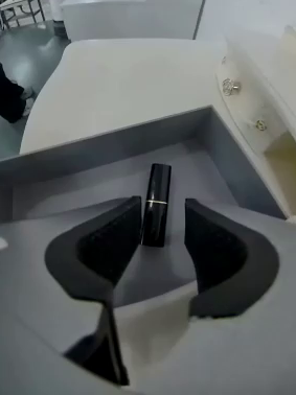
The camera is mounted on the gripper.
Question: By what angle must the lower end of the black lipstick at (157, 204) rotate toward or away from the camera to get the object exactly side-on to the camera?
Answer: Turn it 1 degree away from the camera

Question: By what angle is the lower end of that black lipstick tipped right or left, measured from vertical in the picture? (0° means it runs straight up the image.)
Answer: 4 degrees left

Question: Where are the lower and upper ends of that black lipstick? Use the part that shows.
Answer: (153, 247) and (160, 163)

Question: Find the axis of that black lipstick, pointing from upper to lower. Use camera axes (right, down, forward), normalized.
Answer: (-0.09, 0.99, -0.05)

